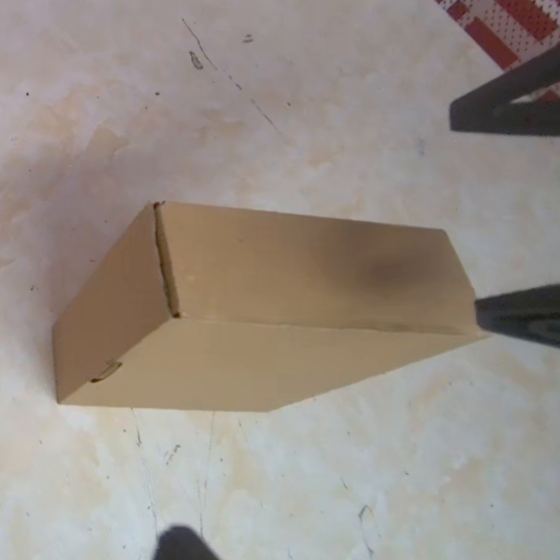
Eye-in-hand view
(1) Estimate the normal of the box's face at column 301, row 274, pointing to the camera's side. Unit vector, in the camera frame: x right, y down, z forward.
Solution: x=0.58, y=-0.40, z=-0.71
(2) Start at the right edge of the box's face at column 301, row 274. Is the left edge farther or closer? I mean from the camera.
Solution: closer
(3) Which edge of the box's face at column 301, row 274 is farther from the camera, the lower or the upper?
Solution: upper
